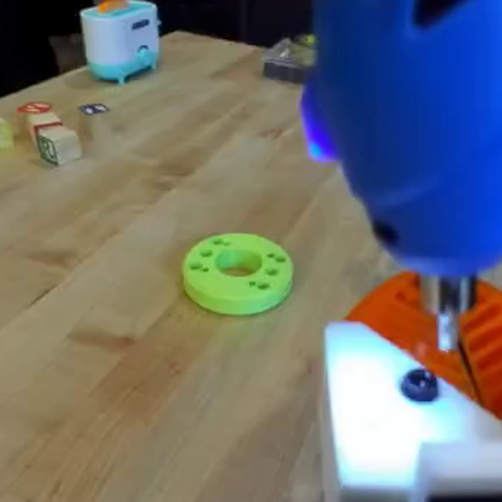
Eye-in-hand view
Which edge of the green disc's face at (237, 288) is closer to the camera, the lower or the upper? The lower edge
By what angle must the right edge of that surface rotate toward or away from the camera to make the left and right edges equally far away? Turn it toward the camera by 2 deg
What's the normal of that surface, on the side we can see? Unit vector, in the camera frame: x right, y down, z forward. (0.04, -0.81, -0.59)
